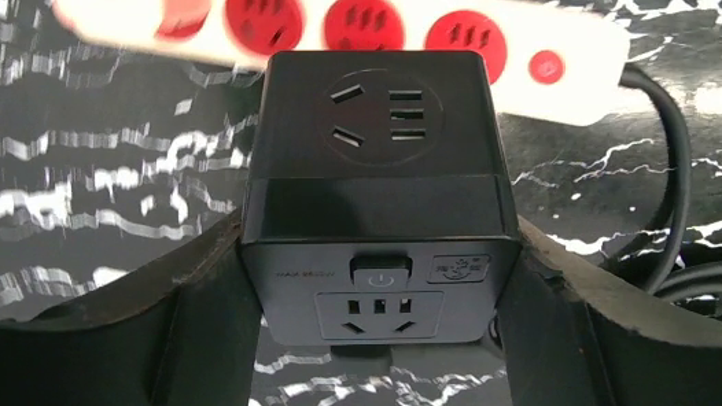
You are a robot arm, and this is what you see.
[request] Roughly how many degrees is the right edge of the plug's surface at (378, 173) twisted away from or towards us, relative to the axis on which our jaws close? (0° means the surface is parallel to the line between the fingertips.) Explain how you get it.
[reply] Normal (right, down, forward): [-0.02, -0.54, -0.84]
Line between the fingertips: [1.00, 0.01, -0.05]
Result: away from us by 1 degree
